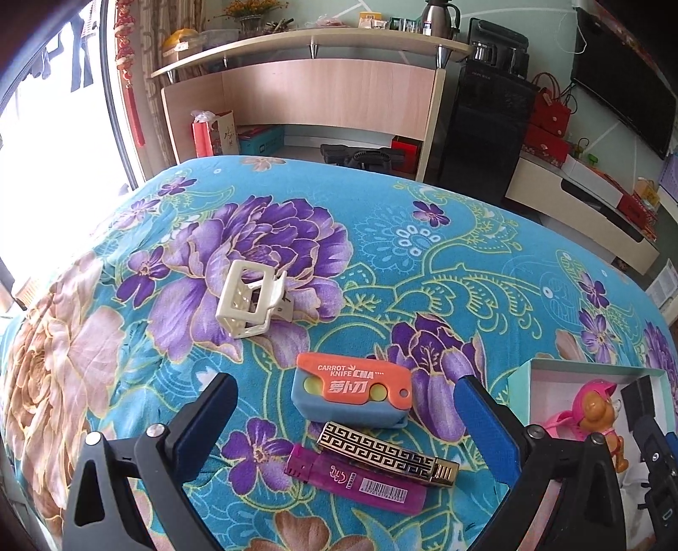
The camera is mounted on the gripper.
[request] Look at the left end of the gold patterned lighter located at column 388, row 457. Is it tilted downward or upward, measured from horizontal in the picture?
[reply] upward
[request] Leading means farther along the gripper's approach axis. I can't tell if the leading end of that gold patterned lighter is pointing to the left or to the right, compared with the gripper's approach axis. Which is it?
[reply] to the left
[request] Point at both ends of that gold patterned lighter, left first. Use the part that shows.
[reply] column 322, row 430 and column 456, row 477
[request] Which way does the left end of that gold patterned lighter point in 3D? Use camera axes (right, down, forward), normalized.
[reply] [-0.91, -0.33, 0.27]
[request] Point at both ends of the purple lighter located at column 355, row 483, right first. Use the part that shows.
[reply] column 425, row 502 and column 288, row 455
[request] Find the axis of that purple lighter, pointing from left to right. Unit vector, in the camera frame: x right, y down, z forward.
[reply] [0.92, 0.32, -0.22]
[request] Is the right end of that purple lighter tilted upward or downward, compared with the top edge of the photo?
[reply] downward
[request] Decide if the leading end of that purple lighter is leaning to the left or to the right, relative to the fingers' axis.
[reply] to the left
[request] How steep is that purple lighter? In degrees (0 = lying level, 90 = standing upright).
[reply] 1°
